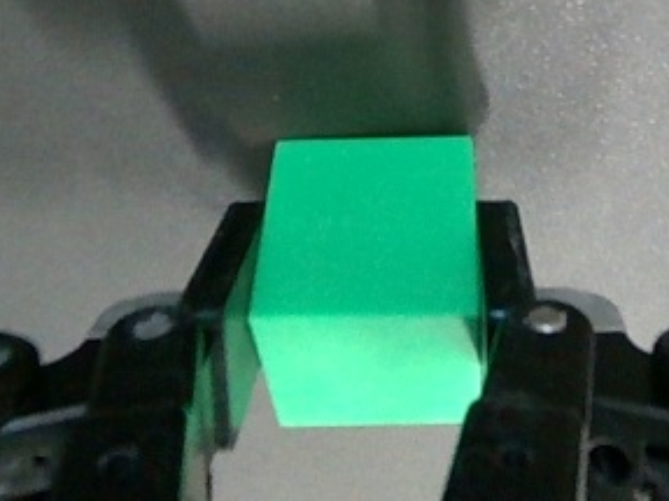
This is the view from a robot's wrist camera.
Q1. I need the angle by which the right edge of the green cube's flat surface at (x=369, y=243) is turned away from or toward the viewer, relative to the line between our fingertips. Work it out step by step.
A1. Normal (right, down, forward): [-0.07, -0.54, -0.84]
Line between the fingertips: [0.99, 0.00, -0.11]
Result: 1° away from the viewer

